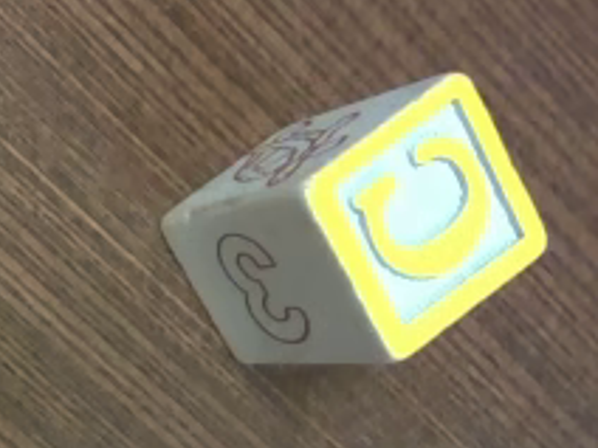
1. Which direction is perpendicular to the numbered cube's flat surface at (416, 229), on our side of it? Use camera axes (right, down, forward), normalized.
x=0.61, y=-0.16, z=-0.78
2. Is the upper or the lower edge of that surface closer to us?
The lower edge.
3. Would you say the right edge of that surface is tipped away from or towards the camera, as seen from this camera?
Away from the camera.
